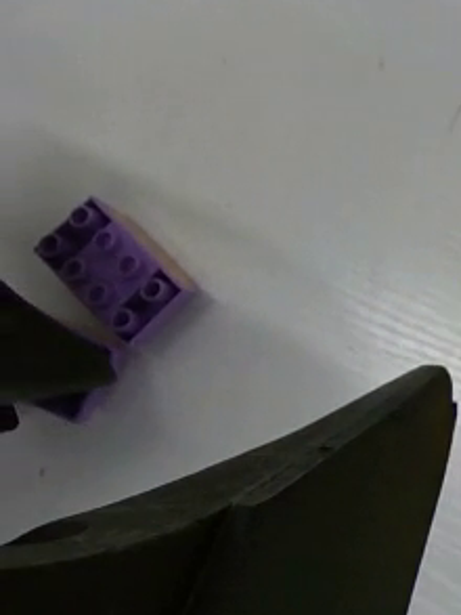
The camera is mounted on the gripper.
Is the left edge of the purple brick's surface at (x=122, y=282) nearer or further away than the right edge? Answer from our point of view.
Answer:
further away
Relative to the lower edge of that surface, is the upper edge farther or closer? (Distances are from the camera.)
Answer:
farther
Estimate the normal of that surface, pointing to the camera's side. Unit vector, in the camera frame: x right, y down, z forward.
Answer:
[-0.48, -0.25, -0.84]
